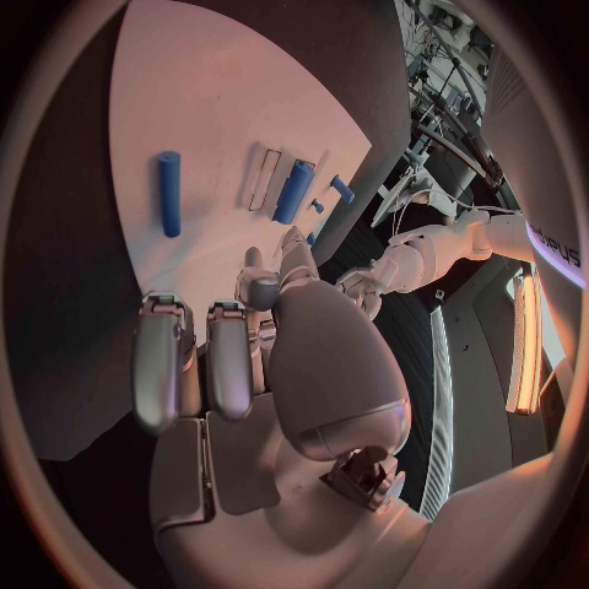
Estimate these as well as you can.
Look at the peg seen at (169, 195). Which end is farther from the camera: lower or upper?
the lower end
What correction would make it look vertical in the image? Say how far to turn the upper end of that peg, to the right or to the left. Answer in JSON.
{"turn": "right", "degrees": 2}
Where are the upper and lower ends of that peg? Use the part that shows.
(169, 151) and (172, 238)
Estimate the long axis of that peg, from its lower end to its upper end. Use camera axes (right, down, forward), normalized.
[0.41, -0.56, -0.72]
